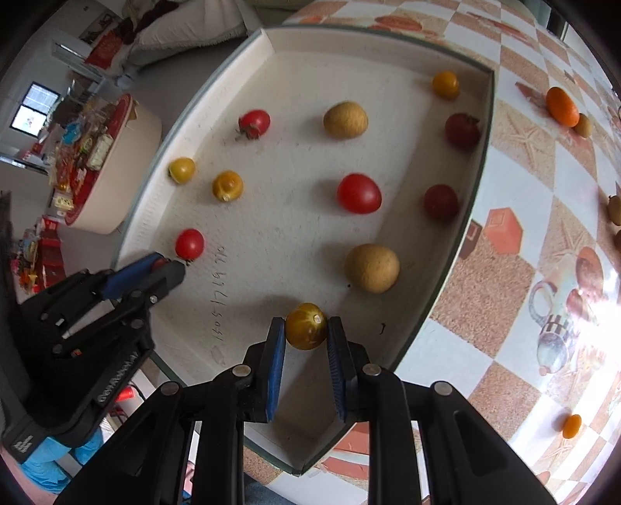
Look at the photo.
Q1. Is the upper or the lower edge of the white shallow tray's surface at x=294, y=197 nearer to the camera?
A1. Lower.

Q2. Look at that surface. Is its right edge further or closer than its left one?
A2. Closer.

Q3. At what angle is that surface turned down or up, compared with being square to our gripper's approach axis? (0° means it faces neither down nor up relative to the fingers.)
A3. 21 degrees up.

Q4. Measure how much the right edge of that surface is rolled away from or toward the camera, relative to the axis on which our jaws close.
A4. 17 degrees toward.

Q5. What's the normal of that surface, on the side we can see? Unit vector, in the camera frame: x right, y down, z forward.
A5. [-0.26, -0.16, -0.95]

